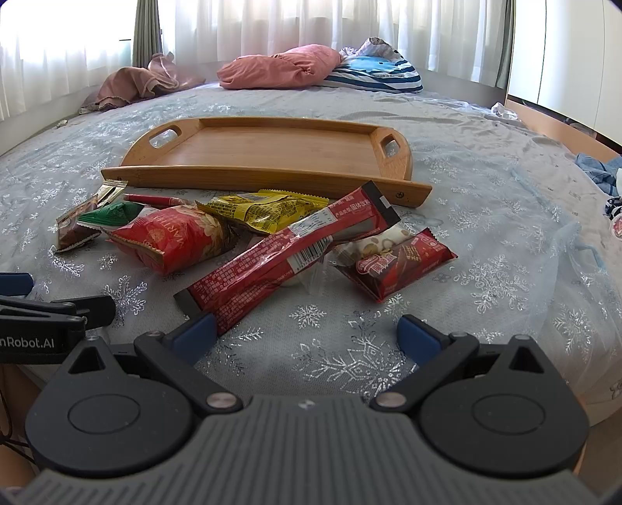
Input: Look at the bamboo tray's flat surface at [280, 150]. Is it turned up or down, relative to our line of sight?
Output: Up.
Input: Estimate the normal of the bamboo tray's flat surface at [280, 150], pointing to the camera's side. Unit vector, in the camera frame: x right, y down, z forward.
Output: [0.05, -0.79, -0.61]
